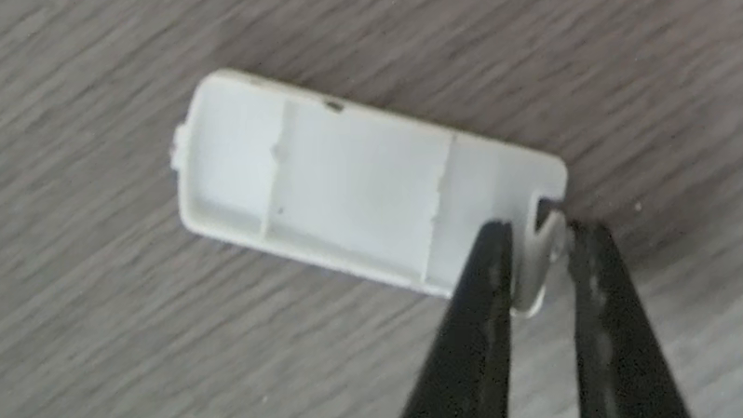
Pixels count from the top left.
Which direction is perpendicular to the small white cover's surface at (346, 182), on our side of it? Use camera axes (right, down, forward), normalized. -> (-0.30, 0.39, -0.87)
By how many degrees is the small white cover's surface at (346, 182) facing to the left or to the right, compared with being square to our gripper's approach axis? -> 4° left
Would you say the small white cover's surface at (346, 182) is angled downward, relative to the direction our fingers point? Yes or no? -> No
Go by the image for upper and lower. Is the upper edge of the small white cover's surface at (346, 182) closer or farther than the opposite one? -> Closer
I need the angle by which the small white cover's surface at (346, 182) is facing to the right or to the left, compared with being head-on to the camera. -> 21° left
